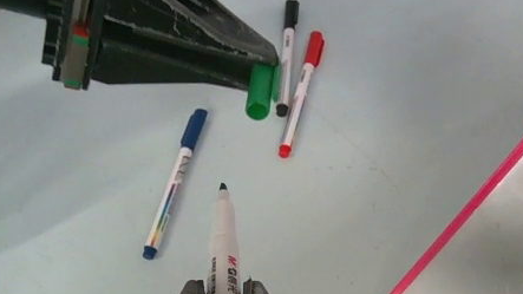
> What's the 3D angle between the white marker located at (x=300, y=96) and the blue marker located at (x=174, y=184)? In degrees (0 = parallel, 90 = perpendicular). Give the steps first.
Ends: upper (x=319, y=31); lower (x=282, y=157)
Axis, lower to upper (right, down, forward): (0.25, -0.76, 0.59)
Other ends: upper (x=201, y=108); lower (x=147, y=259)
Other axis, lower to upper: (0.21, -0.77, 0.60)
Result: 2°.
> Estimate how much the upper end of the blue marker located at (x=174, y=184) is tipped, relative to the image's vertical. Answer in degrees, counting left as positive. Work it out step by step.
Ends: upper (x=201, y=108); lower (x=147, y=259)
Result: -19
